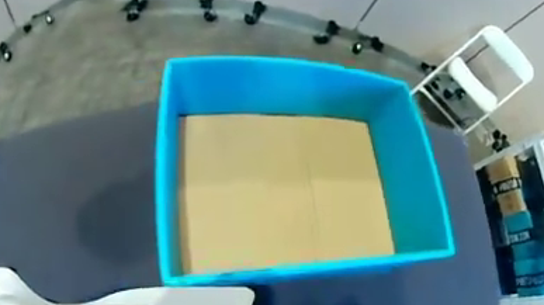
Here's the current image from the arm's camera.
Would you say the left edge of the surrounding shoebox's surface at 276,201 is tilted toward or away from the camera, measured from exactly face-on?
toward
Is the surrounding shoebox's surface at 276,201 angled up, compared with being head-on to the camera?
yes
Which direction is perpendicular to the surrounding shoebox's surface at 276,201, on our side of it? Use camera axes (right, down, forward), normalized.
x=0.22, y=-0.47, z=-0.85
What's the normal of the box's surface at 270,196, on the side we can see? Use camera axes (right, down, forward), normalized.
x=0.22, y=-0.47, z=-0.85
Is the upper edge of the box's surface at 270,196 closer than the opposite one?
no
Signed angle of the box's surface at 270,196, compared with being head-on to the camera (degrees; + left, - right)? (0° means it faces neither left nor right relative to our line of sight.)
-13
